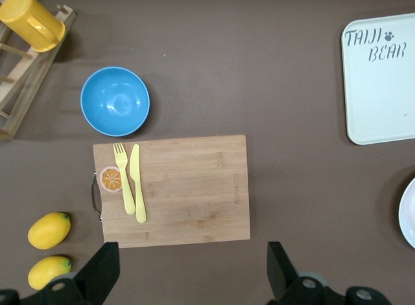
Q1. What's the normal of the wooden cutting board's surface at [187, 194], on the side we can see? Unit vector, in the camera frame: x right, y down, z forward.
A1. x=0.01, y=0.10, z=-1.00

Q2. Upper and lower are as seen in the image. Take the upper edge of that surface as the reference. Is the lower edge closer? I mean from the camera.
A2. no

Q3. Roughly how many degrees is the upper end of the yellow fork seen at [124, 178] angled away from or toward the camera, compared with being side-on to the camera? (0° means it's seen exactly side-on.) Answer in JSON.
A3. {"direction": "toward", "degrees": 9}

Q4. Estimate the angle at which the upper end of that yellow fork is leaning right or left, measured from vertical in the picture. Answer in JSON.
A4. {"direction": "left", "degrees": 10}

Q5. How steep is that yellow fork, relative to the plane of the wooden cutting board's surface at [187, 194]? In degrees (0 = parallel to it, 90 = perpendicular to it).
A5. 0 degrees

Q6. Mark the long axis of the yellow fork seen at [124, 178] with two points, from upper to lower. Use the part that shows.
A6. [118, 142] and [130, 214]

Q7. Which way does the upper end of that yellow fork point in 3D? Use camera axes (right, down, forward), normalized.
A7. x=-0.14, y=-0.99, z=-0.10

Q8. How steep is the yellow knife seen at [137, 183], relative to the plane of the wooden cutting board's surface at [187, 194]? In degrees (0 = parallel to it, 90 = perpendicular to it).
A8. 0 degrees

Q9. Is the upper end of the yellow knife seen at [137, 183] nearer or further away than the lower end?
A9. nearer

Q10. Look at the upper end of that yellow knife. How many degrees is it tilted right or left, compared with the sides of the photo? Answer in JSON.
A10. {"direction": "left", "degrees": 7}

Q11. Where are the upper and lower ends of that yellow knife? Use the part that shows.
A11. [132, 144] and [142, 222]

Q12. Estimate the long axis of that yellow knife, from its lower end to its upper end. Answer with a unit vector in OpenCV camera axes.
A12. x=-0.09, y=-0.99, z=-0.09

